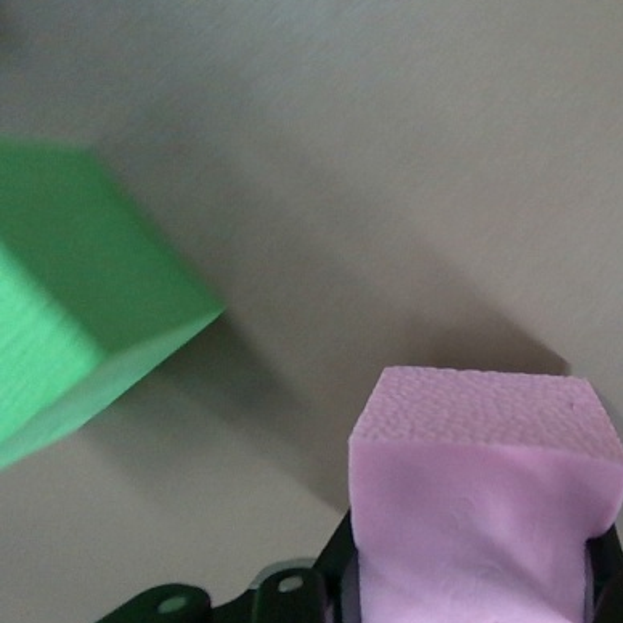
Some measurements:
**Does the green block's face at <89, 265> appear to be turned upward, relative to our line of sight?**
Yes

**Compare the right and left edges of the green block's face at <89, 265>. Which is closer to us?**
The left edge

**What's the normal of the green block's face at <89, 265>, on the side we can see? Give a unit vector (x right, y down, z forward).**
x=0.73, y=-0.60, z=-0.33

